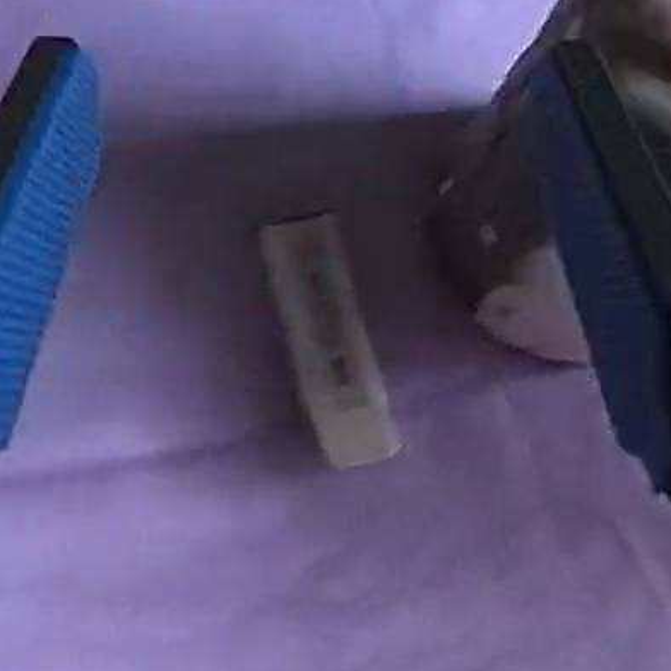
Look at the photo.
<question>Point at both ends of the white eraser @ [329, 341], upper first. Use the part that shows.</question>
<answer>[291, 218] and [369, 463]</answer>
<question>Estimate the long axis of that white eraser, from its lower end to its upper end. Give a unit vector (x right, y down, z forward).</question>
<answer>[-0.29, -0.95, 0.11]</answer>
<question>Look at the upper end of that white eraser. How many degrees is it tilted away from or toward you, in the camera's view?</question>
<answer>away by 6 deg</answer>
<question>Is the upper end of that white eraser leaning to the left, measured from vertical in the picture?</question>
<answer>yes</answer>
